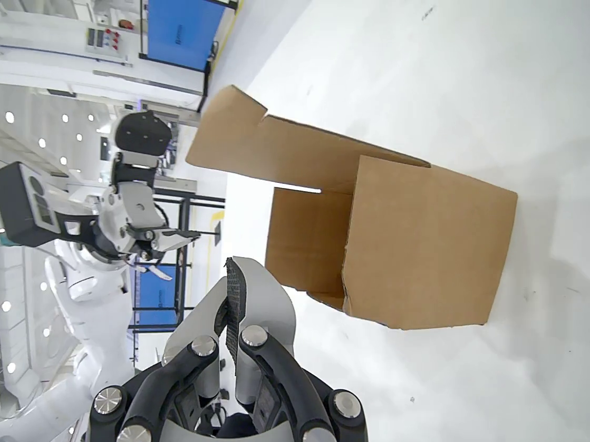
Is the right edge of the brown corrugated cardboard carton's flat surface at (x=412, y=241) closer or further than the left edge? Further.
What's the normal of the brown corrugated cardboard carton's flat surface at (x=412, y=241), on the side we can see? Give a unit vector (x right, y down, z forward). (0.38, 0.00, -0.92)
